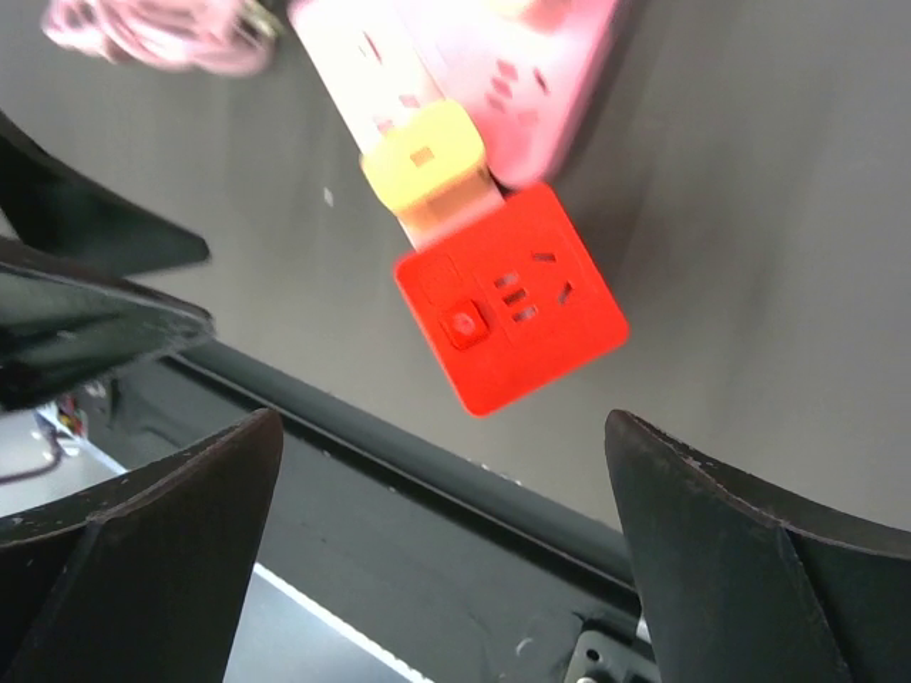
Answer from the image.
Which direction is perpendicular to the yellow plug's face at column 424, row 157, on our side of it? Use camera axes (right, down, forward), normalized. x=-0.14, y=-0.03, z=-0.99
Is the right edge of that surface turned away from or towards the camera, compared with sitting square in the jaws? Towards
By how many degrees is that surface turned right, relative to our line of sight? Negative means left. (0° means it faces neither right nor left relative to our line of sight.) -12
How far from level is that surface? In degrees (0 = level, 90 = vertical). 25 degrees
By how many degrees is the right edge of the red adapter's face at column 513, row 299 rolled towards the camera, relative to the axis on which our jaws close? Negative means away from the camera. 8
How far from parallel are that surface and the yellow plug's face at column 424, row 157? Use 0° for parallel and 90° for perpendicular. 1 degree
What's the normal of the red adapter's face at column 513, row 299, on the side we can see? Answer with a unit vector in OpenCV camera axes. x=-0.12, y=-0.04, z=-0.99
